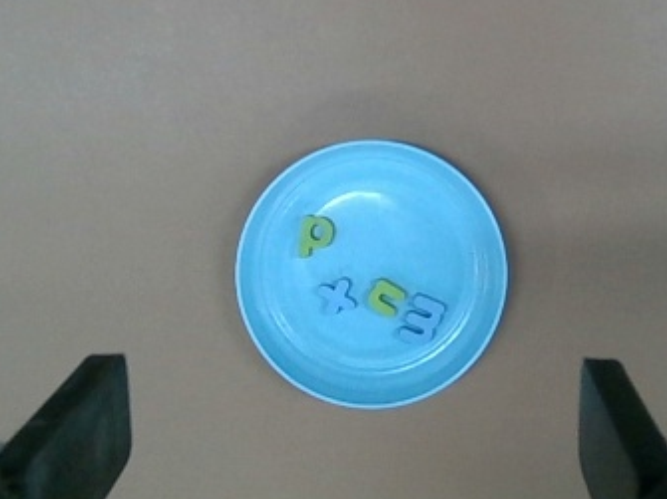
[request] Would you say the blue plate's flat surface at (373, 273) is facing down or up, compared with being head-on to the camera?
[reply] Down.
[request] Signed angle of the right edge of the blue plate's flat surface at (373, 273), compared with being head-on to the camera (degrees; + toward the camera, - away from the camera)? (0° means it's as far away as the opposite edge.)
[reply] 1
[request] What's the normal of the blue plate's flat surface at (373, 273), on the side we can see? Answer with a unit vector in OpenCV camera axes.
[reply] x=-0.07, y=0.17, z=-0.98
